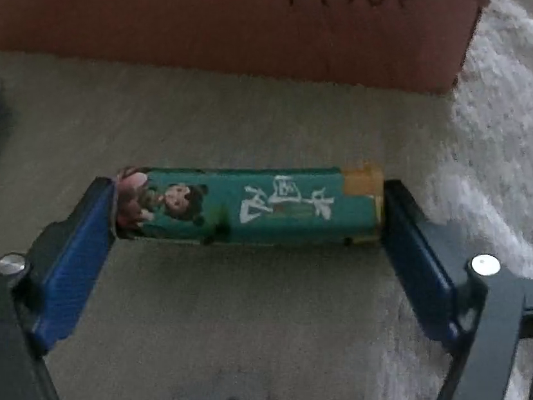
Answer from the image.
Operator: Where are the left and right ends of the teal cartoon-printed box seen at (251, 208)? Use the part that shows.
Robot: (117, 202) and (385, 205)
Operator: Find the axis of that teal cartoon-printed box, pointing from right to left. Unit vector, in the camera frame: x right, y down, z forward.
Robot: x=-1.00, y=-0.01, z=0.04
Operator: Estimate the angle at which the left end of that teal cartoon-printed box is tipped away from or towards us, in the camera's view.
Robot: Away from us by 5 deg.
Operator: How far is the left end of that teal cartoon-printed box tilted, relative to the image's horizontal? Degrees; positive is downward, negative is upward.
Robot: -1
